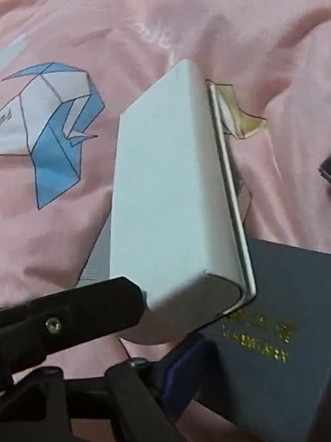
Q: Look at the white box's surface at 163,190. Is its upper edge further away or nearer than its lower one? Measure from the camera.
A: further away
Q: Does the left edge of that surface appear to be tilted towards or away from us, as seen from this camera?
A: away from us
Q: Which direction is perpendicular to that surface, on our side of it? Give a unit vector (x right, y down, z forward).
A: (-0.69, -0.44, -0.58)
